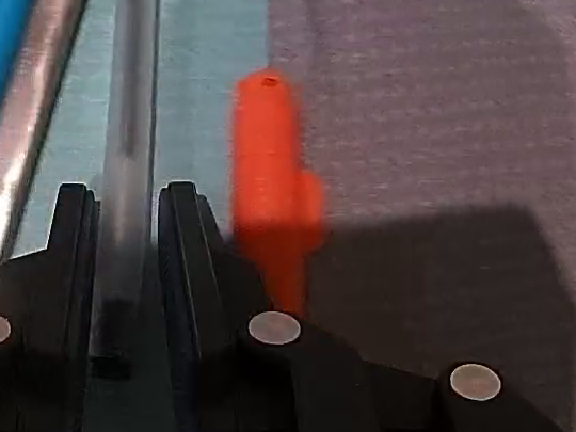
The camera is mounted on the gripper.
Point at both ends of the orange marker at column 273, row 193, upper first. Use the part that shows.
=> column 256, row 70 and column 287, row 315
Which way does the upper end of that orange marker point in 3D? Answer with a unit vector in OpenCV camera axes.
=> [-0.14, -0.97, 0.19]
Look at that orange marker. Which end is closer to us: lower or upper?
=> the lower end
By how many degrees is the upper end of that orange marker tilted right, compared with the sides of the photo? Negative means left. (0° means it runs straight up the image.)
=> -7
